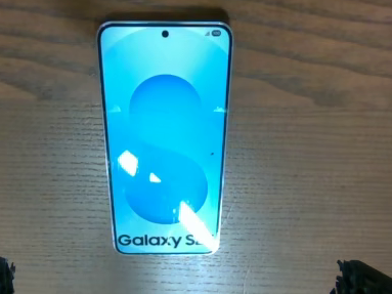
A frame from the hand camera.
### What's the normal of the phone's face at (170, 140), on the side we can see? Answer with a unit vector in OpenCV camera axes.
(0.09, 0.38, -0.92)

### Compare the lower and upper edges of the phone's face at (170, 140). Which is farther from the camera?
Lower.

